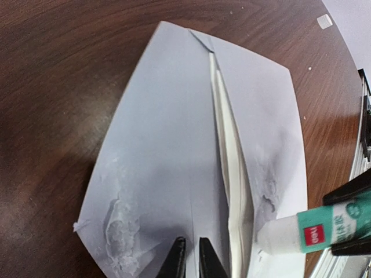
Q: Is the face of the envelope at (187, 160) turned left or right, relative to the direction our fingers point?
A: right
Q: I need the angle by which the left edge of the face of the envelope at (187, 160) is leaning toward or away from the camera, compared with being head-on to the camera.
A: toward the camera by 27 degrees
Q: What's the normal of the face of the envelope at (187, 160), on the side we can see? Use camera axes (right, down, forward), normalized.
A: x=0.44, y=-0.15, z=-0.89
